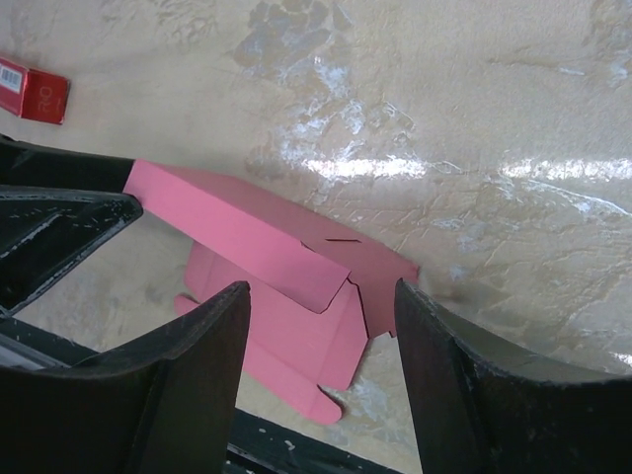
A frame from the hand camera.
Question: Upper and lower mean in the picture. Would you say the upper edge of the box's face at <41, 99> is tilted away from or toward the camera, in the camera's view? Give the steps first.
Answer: Normal (right, down, forward): [0.77, 0.40, -0.49]
Result: Toward.

